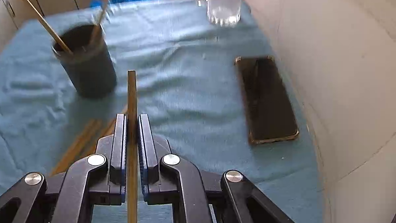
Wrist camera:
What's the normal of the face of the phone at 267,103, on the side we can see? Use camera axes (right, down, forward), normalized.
x=-0.01, y=-0.54, z=-0.84
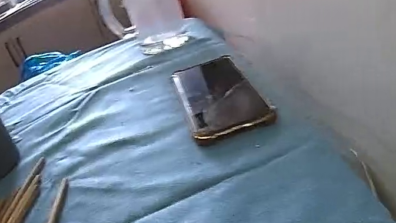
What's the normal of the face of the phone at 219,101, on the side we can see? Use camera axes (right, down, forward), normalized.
x=-0.29, y=-0.81, z=-0.51
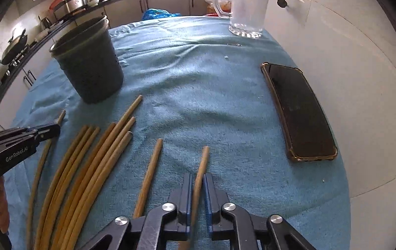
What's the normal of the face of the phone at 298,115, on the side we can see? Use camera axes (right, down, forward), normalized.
x=-0.06, y=-0.53, z=-0.84
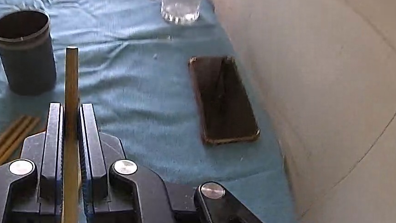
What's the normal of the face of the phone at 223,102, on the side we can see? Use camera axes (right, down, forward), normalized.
x=0.13, y=-0.65, z=-0.75
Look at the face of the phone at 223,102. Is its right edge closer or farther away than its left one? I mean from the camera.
farther away
